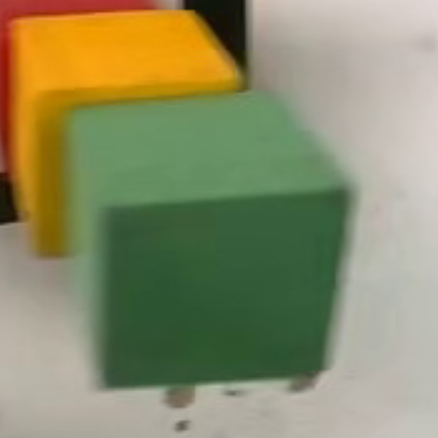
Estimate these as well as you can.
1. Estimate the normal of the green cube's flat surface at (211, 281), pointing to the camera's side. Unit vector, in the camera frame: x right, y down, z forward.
x=0.28, y=0.51, z=-0.81
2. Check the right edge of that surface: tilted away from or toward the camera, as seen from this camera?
Away from the camera.
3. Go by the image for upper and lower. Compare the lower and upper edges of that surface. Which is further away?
The lower edge.
